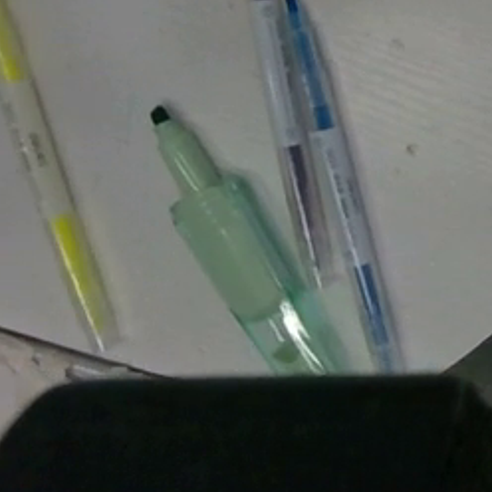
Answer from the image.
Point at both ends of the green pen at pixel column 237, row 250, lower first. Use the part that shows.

column 318, row 386 and column 154, row 108

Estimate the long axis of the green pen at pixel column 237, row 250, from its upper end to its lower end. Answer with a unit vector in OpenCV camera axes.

(0.48, 0.87, 0.08)

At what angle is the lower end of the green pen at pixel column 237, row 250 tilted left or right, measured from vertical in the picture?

31 deg right

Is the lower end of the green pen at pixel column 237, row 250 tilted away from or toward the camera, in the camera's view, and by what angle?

5 deg away

